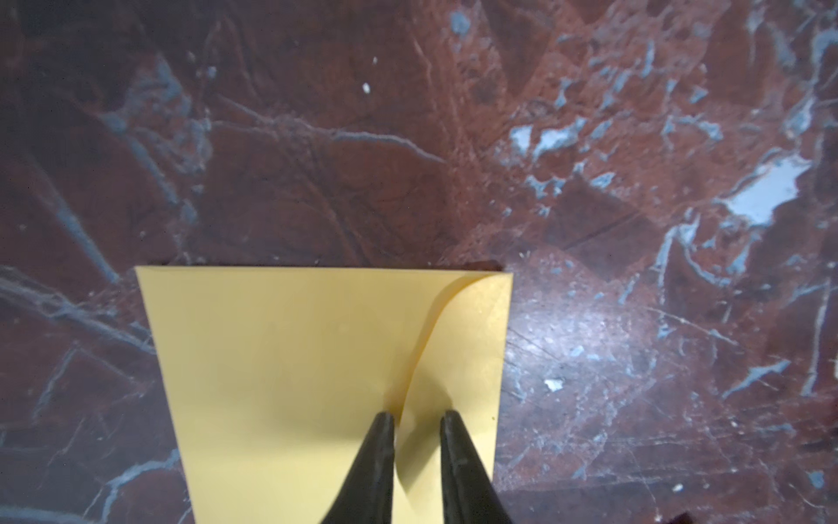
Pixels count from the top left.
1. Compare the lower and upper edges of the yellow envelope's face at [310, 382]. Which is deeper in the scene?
lower
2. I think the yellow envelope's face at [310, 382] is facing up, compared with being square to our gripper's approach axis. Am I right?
yes
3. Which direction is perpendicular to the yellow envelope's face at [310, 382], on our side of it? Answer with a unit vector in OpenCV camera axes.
x=-0.01, y=0.25, z=-0.97
